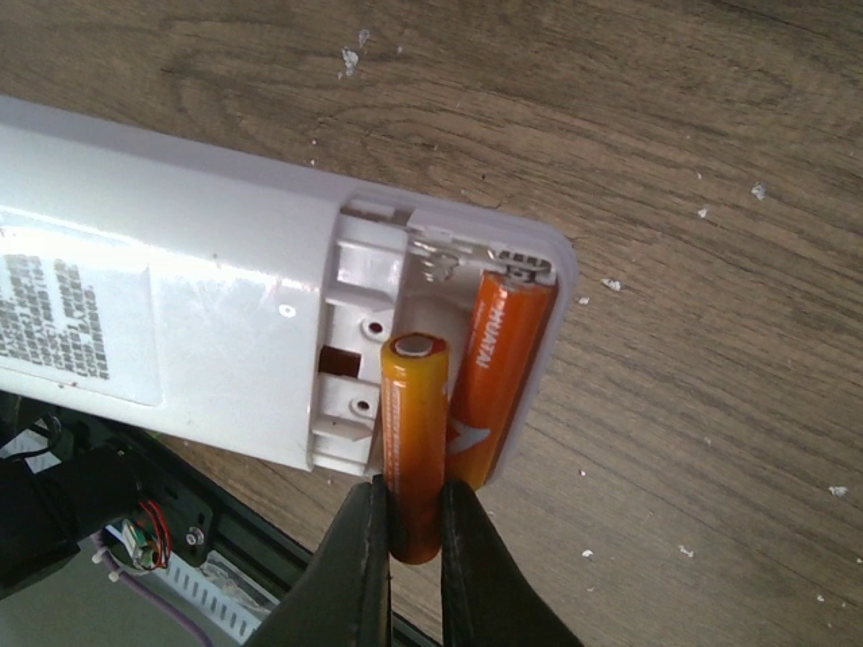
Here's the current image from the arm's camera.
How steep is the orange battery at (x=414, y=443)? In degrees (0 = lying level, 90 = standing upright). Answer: 13°
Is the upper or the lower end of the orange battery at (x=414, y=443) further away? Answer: The lower end
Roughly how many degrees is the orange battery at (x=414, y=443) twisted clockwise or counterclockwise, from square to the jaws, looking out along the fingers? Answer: 1° clockwise
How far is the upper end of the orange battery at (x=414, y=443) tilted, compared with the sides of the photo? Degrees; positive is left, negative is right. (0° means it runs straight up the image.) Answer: 0
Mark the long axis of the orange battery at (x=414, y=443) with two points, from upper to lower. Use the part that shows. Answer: (x=413, y=333) and (x=415, y=562)
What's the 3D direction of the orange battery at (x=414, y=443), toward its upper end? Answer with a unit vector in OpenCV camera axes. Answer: x=0.01, y=-0.90, z=-0.43
